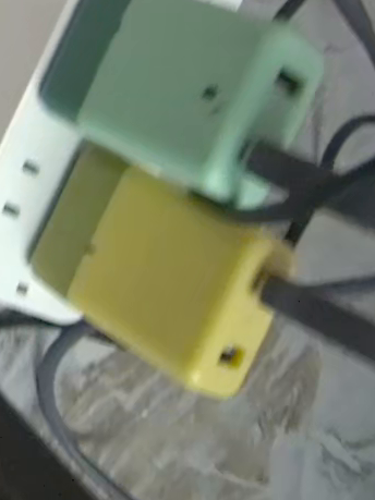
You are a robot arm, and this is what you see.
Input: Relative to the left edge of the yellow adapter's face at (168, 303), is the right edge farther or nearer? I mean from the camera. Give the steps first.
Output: Normal (right, down, forward): (-0.34, -0.04, -0.94)
Result: Nearer.
